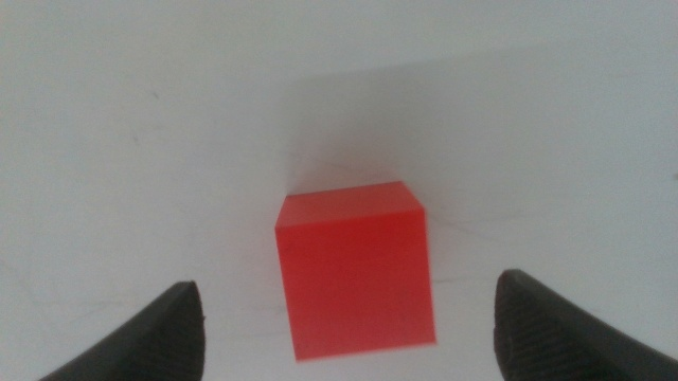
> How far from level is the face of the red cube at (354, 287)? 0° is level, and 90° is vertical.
4°
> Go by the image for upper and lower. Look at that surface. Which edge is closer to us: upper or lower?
upper
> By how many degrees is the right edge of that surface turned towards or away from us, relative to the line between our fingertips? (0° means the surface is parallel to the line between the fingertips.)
away by 2°
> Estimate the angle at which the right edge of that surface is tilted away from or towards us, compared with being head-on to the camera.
away by 3°
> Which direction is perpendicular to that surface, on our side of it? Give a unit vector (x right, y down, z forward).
[0.02, 0.12, -0.99]
